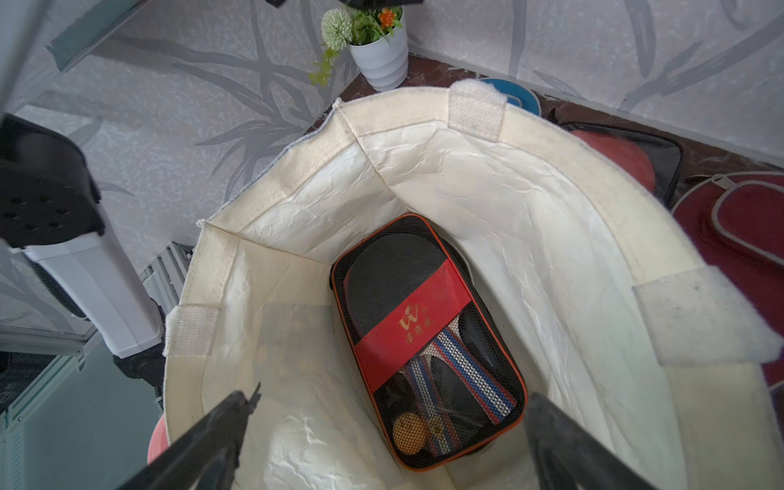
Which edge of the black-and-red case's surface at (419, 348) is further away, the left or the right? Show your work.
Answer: Normal (right, down, forward): (-0.28, -0.35, -0.89)
Result: the left edge
